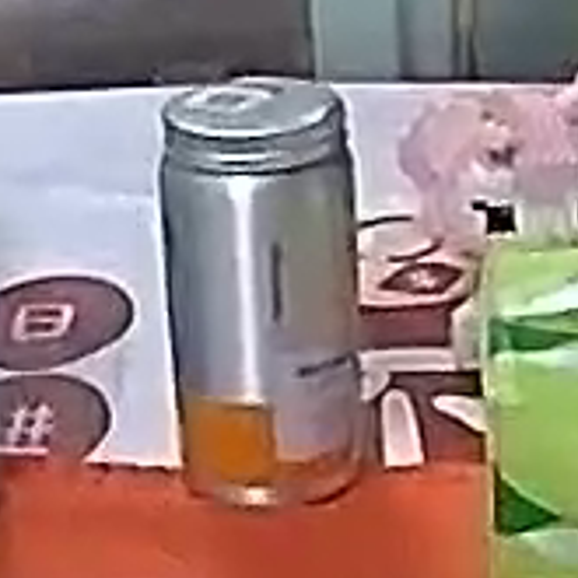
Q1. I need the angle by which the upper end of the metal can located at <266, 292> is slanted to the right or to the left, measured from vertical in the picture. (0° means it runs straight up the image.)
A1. left by 4°

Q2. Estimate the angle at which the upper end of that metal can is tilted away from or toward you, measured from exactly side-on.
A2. toward by 20°

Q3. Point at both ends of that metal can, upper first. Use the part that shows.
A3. <251, 81> and <281, 504>

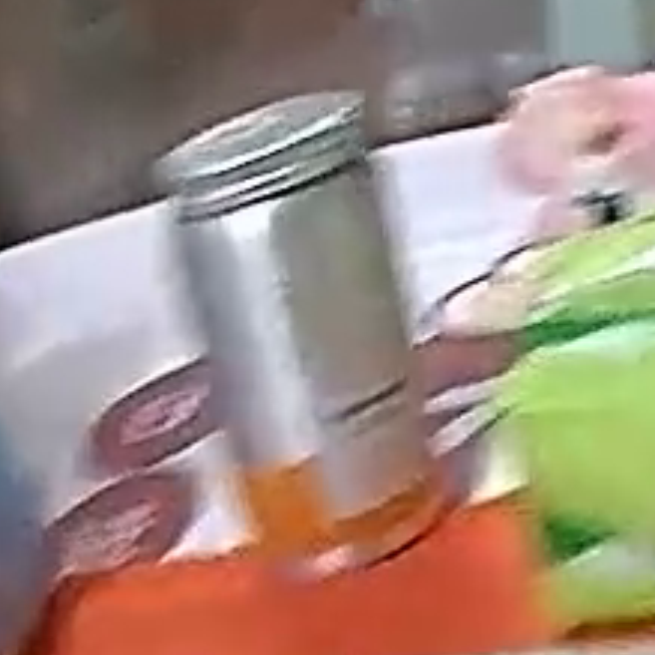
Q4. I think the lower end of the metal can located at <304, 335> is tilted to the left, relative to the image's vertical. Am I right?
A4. no

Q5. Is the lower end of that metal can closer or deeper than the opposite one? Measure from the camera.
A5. deeper

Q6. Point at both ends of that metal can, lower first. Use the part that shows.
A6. <356, 564> and <260, 107>

